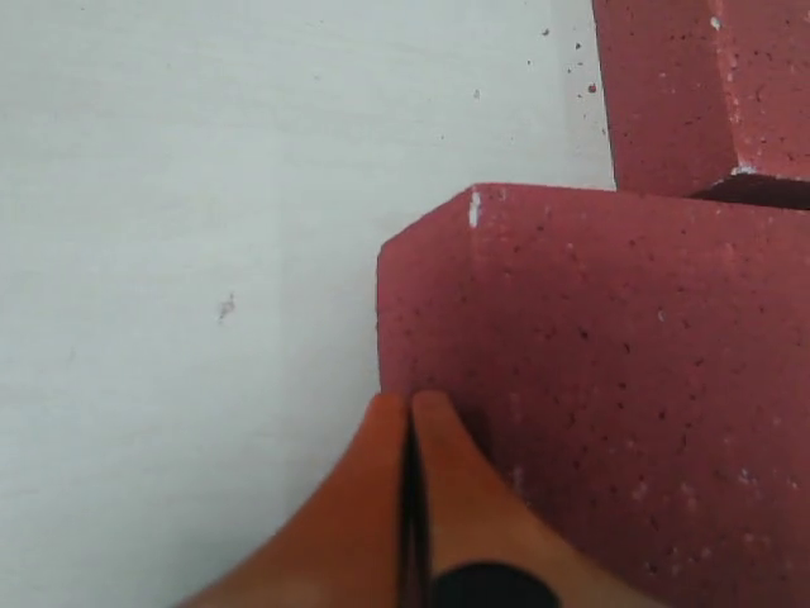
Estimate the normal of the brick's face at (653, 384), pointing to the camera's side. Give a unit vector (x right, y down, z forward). (0.37, -0.11, -0.92)
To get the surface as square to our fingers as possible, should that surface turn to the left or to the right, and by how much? turn it 24 degrees left
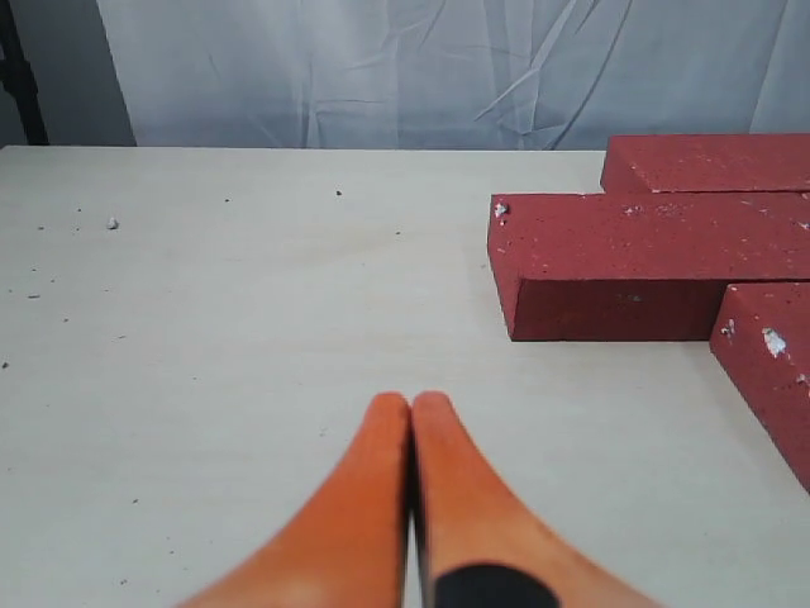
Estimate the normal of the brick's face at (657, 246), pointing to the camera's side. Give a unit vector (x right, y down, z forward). (0.01, -0.80, -0.59)
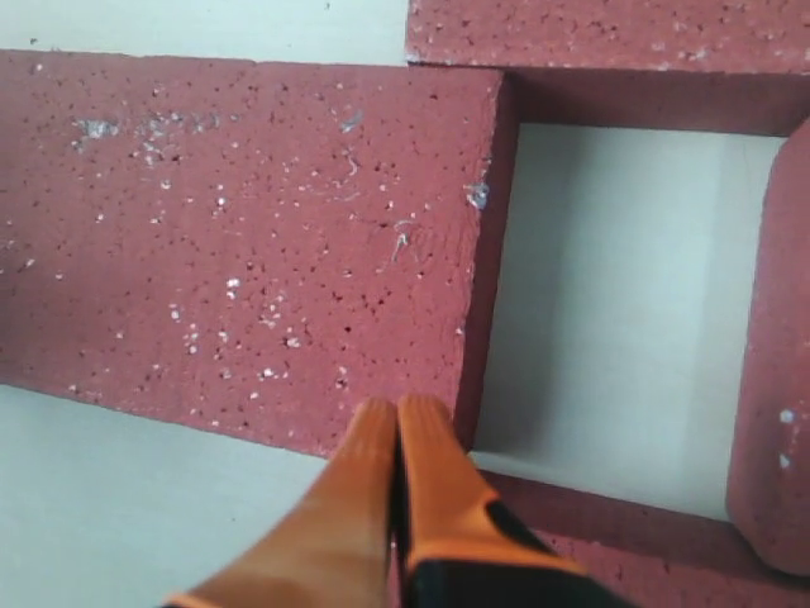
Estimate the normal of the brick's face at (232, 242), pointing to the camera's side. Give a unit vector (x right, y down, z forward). (-0.29, -0.03, -0.96)
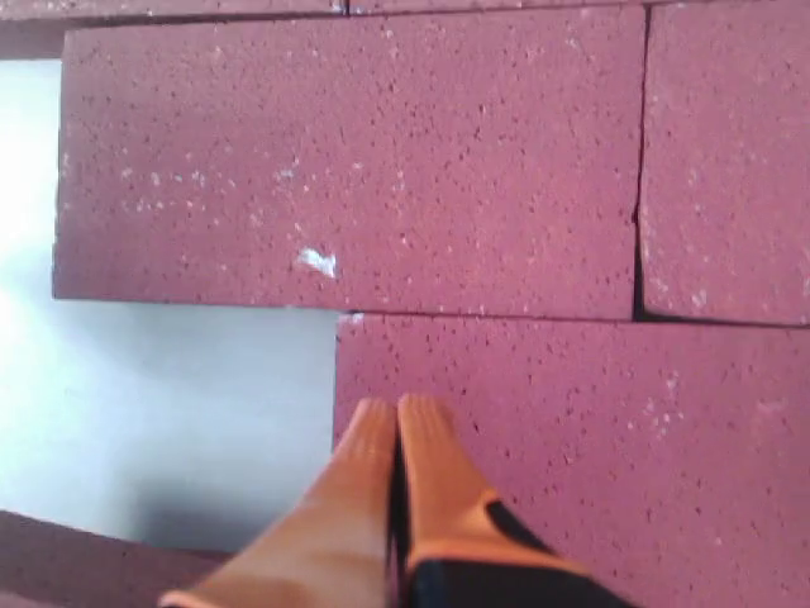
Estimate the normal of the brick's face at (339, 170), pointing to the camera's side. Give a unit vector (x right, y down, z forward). (-0.19, 0.05, -0.98)
